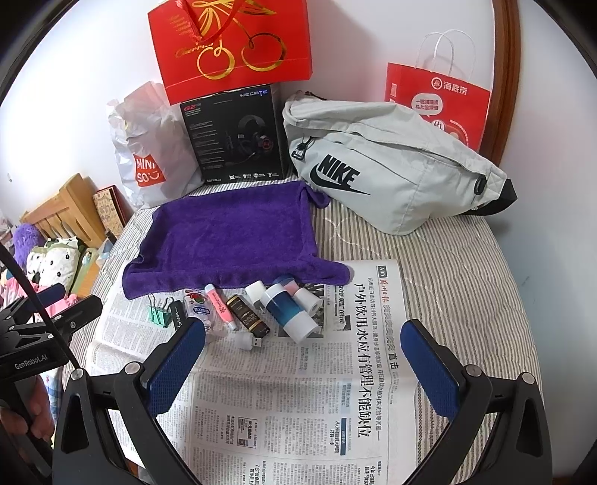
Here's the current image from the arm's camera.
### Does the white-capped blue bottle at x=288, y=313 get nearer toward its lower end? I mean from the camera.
yes

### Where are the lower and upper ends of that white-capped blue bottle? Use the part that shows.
x=310, y=337 and x=266, y=289

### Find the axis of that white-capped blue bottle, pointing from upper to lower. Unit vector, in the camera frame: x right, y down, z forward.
x=0.67, y=0.64, z=-0.38

